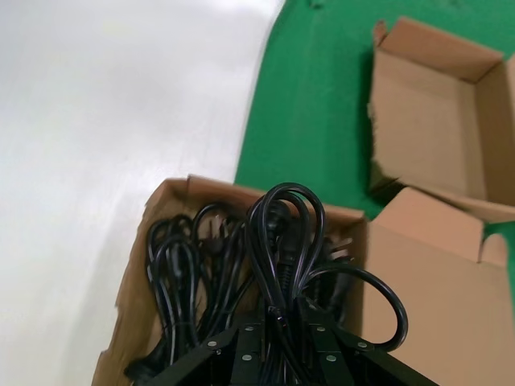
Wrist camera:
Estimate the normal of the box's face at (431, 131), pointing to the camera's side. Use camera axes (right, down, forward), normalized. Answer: [0.22, -0.32, -0.92]
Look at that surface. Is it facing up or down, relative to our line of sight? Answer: up
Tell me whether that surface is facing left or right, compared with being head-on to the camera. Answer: right
